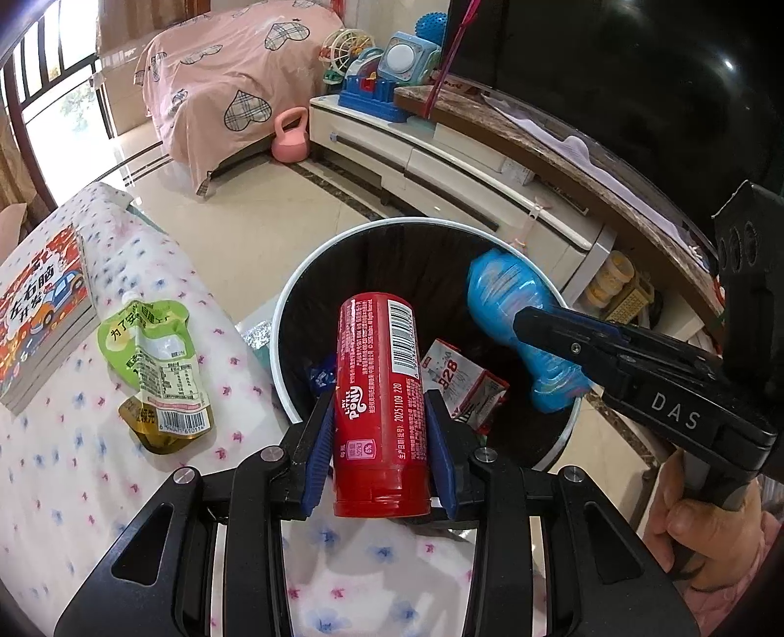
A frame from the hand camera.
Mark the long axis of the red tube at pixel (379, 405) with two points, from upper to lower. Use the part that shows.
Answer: (376, 292) and (381, 517)
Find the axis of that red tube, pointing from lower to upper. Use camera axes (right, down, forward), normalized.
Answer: (-0.04, -0.83, 0.55)
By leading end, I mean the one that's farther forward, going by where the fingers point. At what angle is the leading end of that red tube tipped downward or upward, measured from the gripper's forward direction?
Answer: Upward by 42 degrees
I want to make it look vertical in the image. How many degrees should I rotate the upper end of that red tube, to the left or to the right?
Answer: Turn it to the right by 1 degree
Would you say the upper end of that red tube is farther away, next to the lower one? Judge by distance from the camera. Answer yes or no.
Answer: Yes
